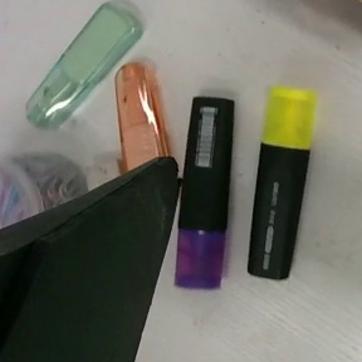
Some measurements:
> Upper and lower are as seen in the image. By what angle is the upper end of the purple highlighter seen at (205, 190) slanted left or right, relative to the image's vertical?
6 degrees right
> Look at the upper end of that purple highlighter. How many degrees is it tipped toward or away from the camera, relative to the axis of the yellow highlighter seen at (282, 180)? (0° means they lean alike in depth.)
5 degrees away
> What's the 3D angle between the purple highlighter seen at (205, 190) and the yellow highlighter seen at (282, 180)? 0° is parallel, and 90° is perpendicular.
6 degrees
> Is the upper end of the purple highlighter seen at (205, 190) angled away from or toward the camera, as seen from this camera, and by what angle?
7 degrees toward
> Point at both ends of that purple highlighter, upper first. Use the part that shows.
(215, 98) and (195, 288)
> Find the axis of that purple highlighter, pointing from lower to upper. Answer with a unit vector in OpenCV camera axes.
[0.08, -0.99, -0.10]
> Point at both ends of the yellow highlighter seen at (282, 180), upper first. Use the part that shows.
(295, 88) and (268, 278)
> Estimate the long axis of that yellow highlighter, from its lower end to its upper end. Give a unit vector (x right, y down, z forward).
[0.11, -0.97, -0.20]
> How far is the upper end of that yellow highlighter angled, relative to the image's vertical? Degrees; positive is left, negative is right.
-8
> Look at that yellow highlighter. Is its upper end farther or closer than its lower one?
Closer
